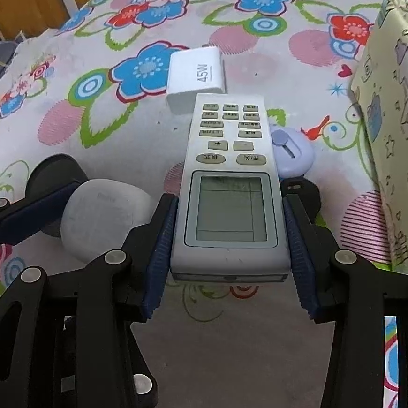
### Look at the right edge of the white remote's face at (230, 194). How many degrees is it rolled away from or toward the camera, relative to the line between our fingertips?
Away from the camera by 1 degree

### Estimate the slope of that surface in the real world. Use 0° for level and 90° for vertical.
15 degrees

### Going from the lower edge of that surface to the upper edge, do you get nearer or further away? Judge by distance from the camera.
Further away

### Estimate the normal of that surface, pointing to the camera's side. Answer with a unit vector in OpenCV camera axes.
(-0.05, -0.60, -0.79)

